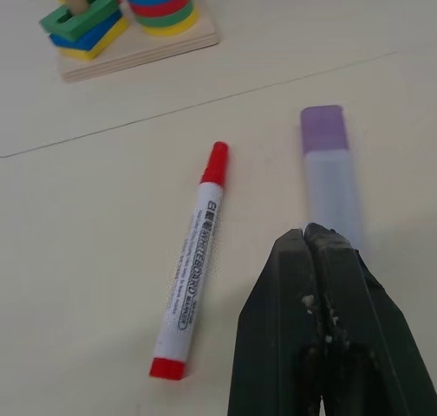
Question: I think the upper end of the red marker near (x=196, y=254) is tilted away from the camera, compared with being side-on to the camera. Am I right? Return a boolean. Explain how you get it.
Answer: Ends: upper (x=224, y=142); lower (x=165, y=379)
Axis, lower to upper (right, down, forward): (0.20, -0.87, 0.45)
Result: True

